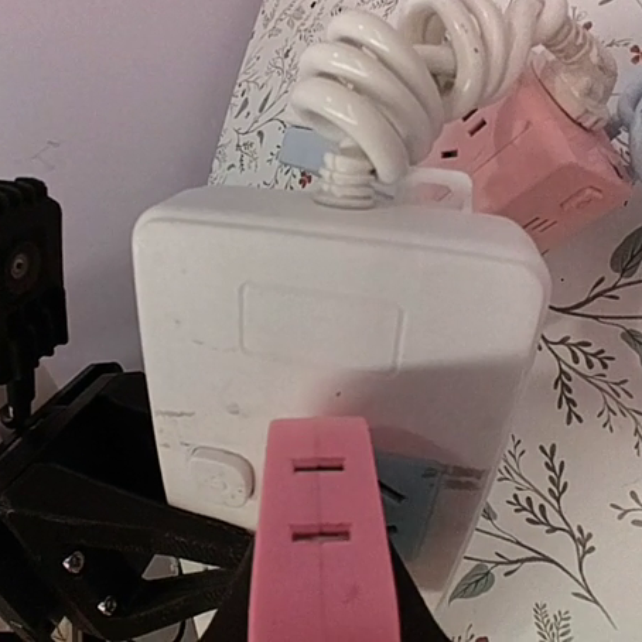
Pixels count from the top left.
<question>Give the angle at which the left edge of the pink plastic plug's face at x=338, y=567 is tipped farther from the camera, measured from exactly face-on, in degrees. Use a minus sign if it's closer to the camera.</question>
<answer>-4</answer>
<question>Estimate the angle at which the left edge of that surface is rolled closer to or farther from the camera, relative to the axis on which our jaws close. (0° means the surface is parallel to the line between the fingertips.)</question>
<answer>3 degrees closer to the camera</answer>
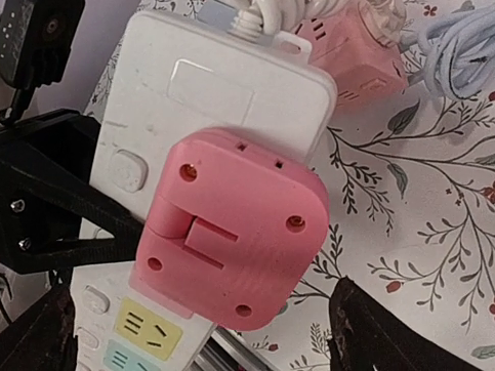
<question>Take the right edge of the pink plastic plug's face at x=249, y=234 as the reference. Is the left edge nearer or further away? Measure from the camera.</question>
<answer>further away</answer>
